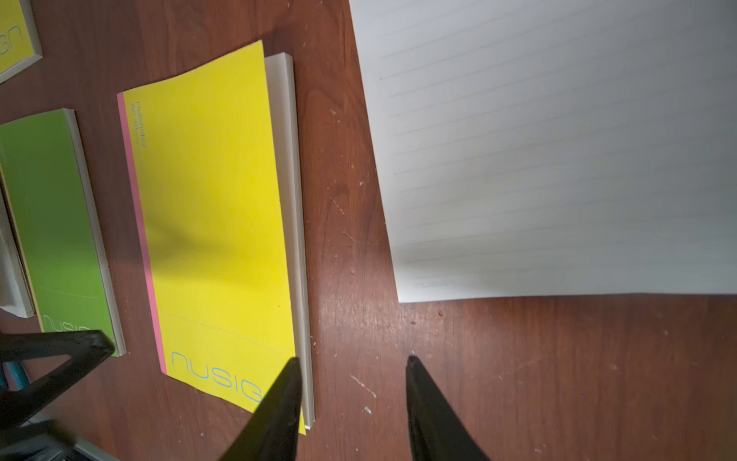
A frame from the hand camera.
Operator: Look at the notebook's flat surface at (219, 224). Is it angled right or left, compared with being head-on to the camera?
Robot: left
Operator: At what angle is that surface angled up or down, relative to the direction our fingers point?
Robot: up by 15°
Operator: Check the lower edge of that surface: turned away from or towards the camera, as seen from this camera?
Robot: away
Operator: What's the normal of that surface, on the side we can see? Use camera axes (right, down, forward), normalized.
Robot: (-0.34, 0.19, -0.92)
